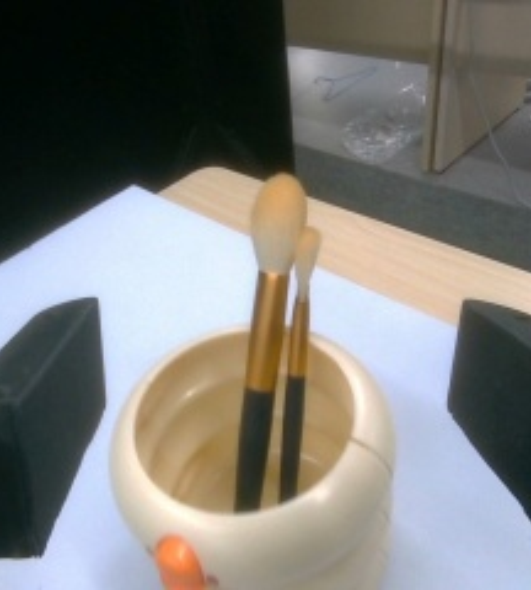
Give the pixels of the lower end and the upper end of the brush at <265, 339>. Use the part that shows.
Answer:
<247, 511> and <283, 175>
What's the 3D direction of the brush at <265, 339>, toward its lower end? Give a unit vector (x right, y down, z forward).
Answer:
(-0.10, 0.95, 0.28)
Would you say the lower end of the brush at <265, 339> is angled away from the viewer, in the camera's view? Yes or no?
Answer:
Yes
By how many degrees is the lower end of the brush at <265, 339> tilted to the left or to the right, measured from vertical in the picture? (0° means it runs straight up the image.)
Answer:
To the left by 6°
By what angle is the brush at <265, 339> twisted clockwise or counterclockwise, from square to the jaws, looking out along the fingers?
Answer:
Clockwise by 4°
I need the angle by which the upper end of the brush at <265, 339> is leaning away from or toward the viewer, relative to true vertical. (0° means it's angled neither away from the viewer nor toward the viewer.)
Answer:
Away from the viewer by 23°
